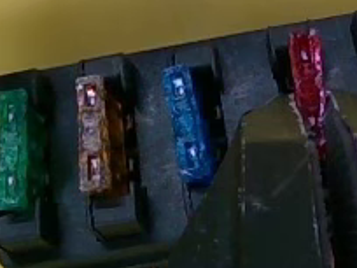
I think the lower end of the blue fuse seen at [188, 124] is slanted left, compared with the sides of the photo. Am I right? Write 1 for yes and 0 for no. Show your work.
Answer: Ends: lower [202, 184]; upper [174, 66]
Result: 0
